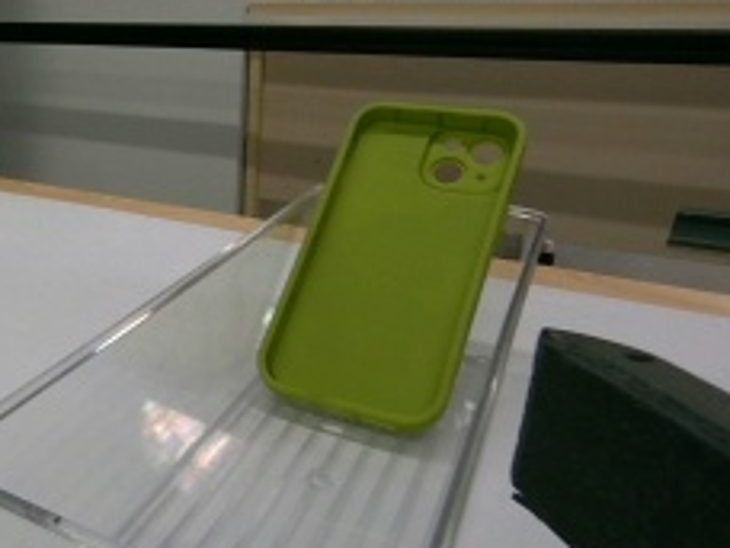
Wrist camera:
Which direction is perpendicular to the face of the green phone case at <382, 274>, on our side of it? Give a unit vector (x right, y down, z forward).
[-0.04, -0.50, -0.86]
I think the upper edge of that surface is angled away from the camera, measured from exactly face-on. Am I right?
Yep.
